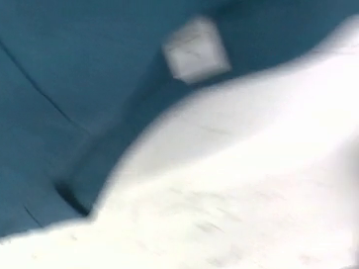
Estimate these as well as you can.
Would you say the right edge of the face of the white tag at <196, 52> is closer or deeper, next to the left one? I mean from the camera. Deeper.
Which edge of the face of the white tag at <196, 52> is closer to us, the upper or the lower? The upper edge.
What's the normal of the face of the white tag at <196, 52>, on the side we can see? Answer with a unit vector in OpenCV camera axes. (0.37, 0.57, -0.73)
